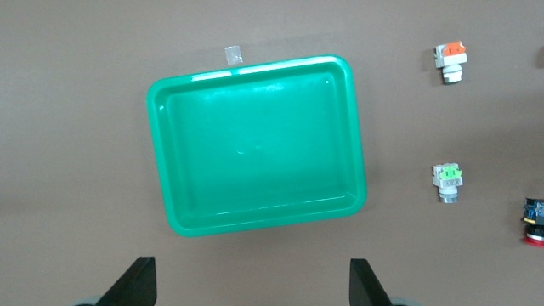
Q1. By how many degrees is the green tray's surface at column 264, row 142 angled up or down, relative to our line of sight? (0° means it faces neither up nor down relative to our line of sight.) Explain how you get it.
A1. Normal (right, down, forward): x=-0.01, y=0.15, z=-0.99
Result: 7 degrees down

